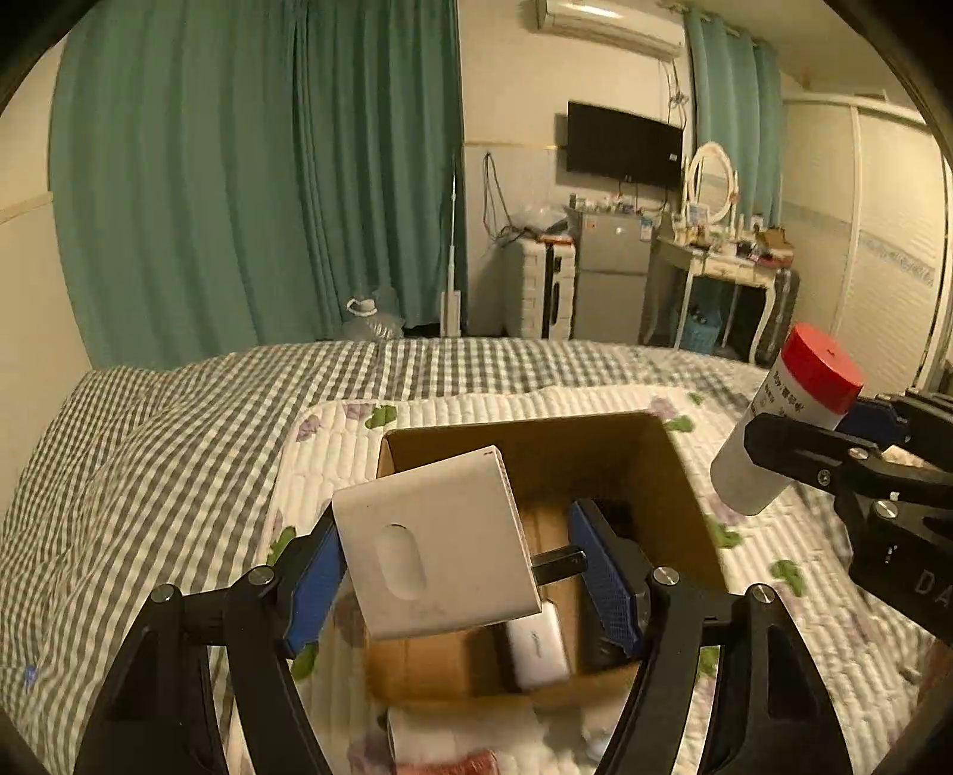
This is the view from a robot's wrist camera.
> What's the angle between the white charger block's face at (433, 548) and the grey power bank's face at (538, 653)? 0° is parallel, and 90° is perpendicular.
37 degrees
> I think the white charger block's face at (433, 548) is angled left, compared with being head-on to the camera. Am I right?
yes
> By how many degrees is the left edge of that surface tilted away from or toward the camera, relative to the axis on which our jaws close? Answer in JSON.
{"direction": "away", "degrees": 11}
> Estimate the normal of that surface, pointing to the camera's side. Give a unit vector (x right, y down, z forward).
(-0.14, -0.26, -0.96)
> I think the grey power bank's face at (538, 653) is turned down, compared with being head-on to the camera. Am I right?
no
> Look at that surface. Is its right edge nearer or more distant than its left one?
more distant
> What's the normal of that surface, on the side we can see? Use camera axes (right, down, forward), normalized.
(0.08, -0.76, -0.64)
